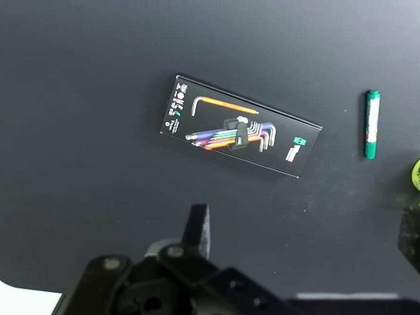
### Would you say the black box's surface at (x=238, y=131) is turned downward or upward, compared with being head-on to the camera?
Down

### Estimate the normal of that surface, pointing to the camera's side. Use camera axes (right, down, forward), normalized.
[-0.01, 0.37, -0.93]

